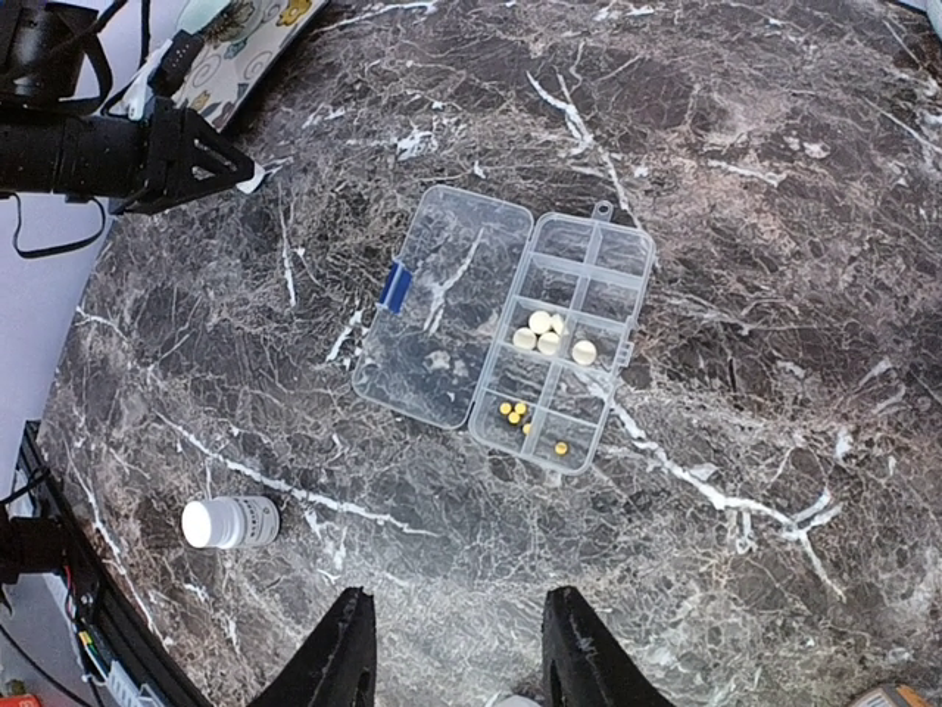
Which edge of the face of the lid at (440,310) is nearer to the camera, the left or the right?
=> the right edge
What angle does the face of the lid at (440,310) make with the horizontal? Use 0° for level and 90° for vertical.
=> 0 deg
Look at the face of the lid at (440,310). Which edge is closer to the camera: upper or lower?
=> the lower edge
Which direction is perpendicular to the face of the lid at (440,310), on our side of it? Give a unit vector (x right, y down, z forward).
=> (-0.36, -0.21, -0.91)
